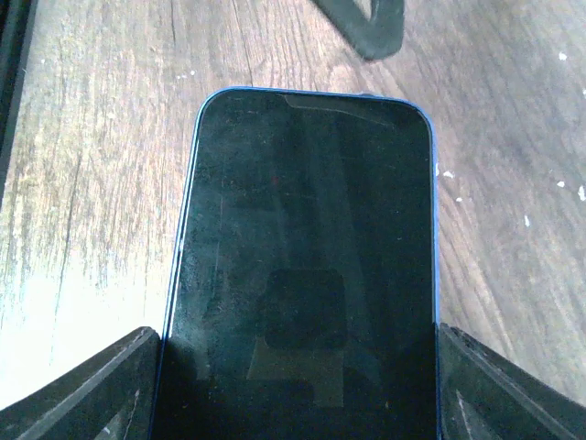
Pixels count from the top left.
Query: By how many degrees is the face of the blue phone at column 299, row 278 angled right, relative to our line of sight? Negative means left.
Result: 4
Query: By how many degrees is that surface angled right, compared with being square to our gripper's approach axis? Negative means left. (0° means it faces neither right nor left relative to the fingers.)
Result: 4
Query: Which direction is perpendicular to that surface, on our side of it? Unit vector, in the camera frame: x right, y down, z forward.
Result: x=0.04, y=-0.25, z=-0.97
